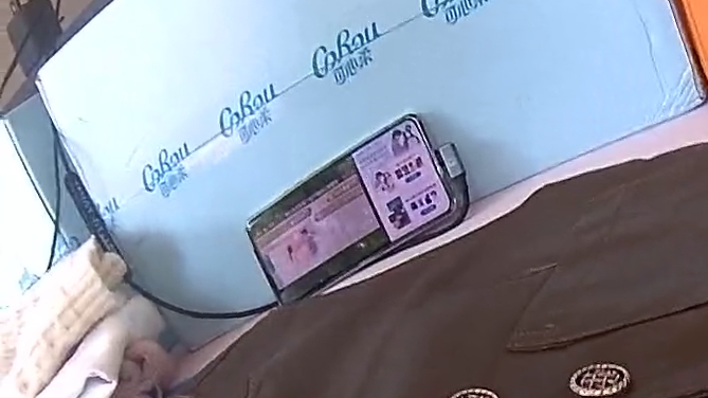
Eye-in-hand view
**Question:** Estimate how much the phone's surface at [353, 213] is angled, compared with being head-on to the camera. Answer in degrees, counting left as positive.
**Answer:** 24

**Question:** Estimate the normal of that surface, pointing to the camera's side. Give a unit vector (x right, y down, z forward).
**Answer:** [-0.41, 0.12, -0.90]

